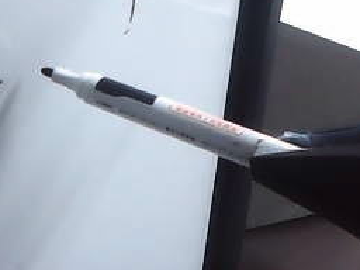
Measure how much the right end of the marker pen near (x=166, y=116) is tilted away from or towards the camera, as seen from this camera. towards by 19°
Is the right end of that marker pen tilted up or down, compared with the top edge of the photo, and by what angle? down by 20°
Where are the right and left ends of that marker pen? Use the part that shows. (x=294, y=164) and (x=41, y=70)
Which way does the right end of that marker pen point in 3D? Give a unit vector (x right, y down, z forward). x=0.90, y=0.34, z=-0.28
